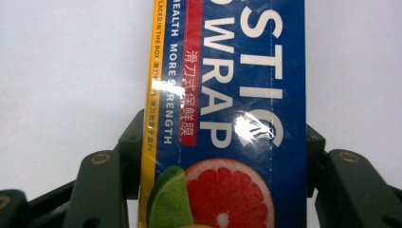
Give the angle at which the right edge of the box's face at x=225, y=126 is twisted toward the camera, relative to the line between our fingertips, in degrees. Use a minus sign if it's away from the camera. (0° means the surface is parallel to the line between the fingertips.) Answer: 1
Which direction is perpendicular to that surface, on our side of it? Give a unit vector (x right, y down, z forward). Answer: x=-0.01, y=-0.12, z=-0.99
